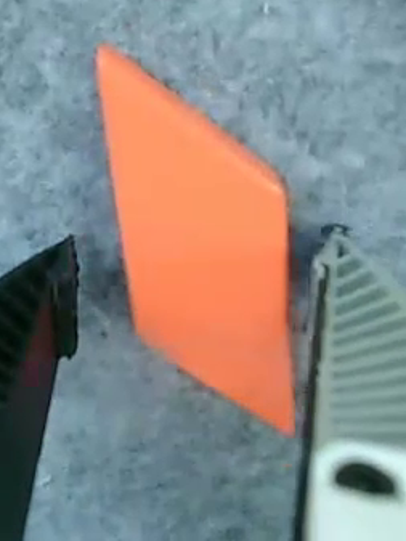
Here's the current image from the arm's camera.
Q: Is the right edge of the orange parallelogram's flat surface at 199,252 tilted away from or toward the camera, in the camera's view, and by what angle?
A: Toward by 1 deg.
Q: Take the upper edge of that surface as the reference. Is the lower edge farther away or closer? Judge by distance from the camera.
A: Farther away.
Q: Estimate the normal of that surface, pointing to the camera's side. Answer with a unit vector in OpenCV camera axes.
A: (-0.01, 0.54, -0.84)
